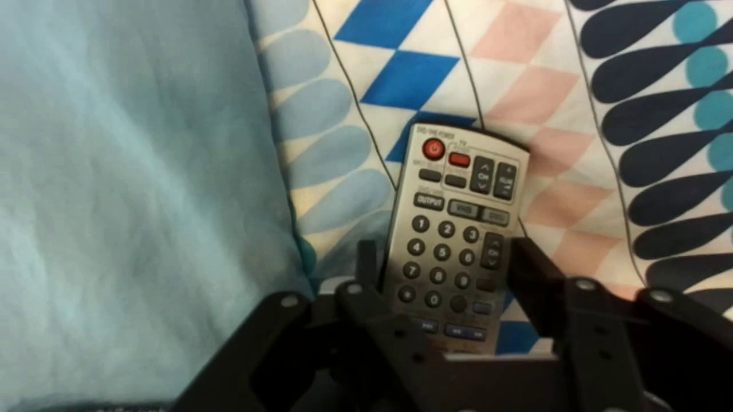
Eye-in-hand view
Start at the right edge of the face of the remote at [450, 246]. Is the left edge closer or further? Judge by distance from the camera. Closer
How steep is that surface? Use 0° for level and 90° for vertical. 7°
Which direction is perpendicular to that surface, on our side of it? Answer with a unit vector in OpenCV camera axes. x=0.15, y=0.06, z=-0.99
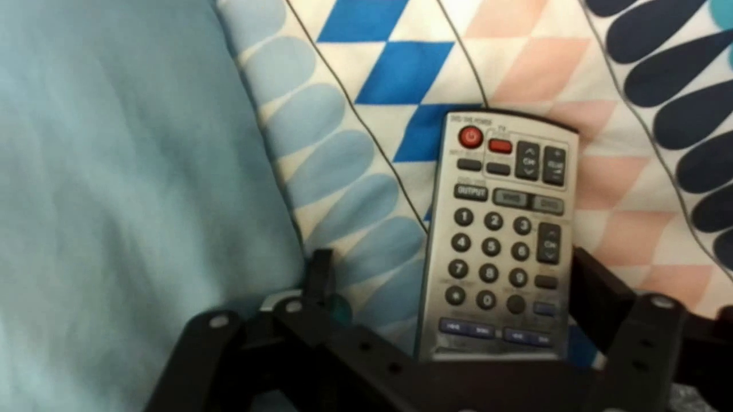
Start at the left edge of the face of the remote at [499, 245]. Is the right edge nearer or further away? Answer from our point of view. Further away
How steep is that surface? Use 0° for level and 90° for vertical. 10°
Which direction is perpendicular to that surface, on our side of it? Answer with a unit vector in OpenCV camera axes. x=0.08, y=-0.13, z=-0.99
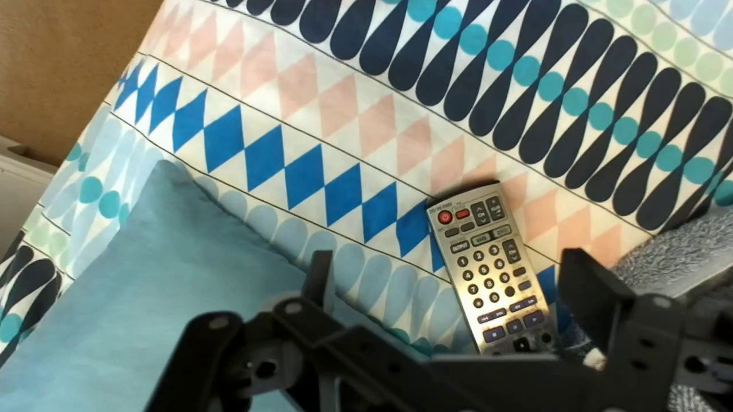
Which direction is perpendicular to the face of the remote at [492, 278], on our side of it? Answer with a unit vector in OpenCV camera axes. x=0.04, y=0.02, z=-1.00
